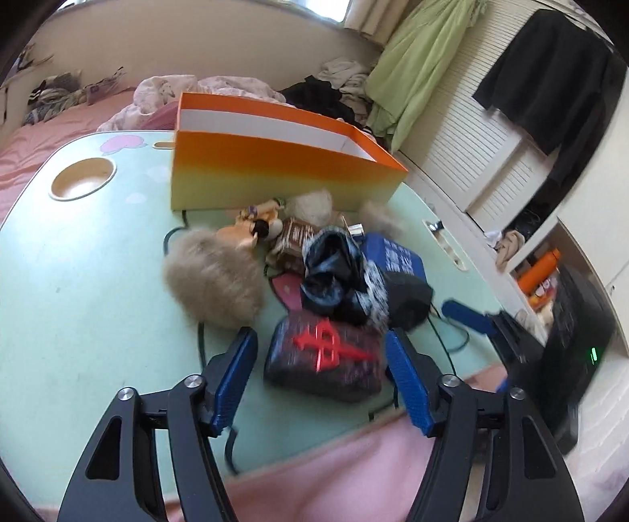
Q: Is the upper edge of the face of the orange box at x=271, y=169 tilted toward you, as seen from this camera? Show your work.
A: Normal (right, down, forward): (0.40, 0.76, -0.51)
Result: yep
